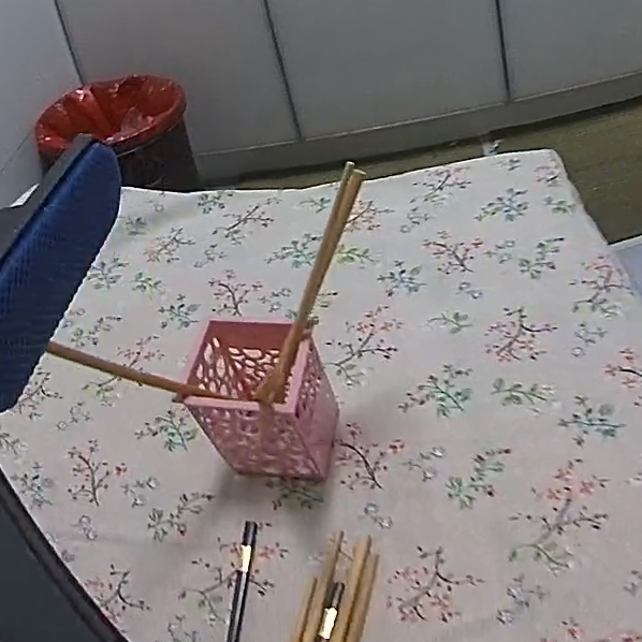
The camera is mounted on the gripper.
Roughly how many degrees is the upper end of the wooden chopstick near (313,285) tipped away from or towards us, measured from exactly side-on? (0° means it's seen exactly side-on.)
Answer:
15 deg towards
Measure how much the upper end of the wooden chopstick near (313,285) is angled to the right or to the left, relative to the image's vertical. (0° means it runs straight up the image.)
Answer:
21 deg right
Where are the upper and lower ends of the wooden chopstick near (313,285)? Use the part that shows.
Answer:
(358,165) and (268,404)
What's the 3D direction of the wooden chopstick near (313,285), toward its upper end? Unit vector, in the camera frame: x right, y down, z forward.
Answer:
x=0.33, y=-0.90, z=-0.29
